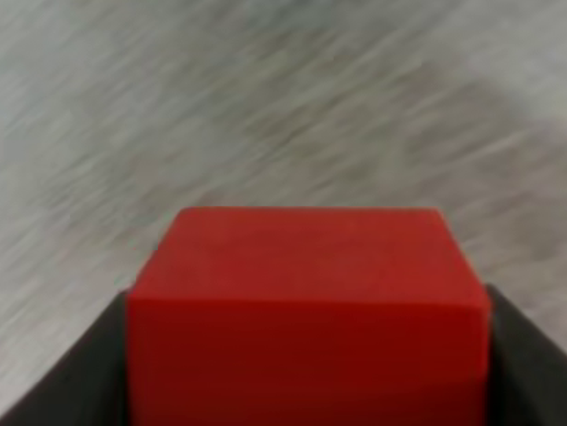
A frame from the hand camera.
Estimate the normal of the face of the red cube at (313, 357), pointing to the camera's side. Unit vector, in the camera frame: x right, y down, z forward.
(0.05, 0.20, -0.98)
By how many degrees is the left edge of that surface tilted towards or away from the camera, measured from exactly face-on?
Towards by 5°
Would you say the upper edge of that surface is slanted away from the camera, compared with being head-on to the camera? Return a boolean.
False
